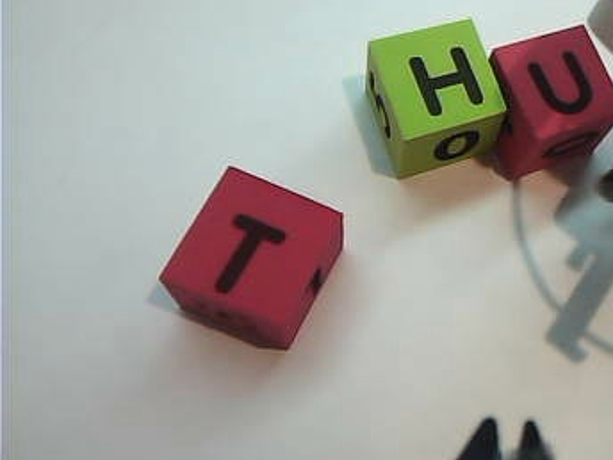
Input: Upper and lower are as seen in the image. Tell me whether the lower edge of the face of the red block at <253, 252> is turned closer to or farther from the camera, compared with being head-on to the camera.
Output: closer to the camera
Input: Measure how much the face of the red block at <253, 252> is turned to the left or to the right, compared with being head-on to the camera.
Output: 5 degrees to the left
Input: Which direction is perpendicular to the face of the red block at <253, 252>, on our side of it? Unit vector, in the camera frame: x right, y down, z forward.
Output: [-0.03, -0.30, -0.95]
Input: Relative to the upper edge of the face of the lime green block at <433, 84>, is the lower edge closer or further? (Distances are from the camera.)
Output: closer
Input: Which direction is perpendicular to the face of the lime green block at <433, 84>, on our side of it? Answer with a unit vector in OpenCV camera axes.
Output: [-0.04, -0.30, -0.95]
